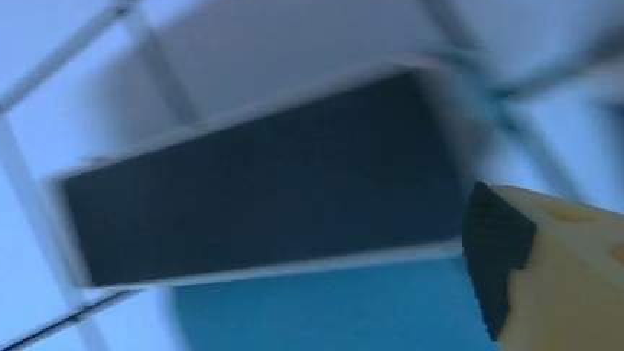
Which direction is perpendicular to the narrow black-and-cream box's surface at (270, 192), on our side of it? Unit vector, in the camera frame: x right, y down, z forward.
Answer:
[-0.44, 0.32, -0.84]
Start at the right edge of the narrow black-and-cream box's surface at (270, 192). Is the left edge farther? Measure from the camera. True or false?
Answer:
True
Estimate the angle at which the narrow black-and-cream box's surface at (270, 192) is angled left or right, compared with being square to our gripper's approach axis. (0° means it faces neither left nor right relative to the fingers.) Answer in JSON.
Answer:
{"direction": "left", "degrees": 37}
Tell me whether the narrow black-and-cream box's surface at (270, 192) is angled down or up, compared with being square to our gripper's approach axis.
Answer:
Up
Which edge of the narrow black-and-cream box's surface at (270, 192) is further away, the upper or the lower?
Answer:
Lower
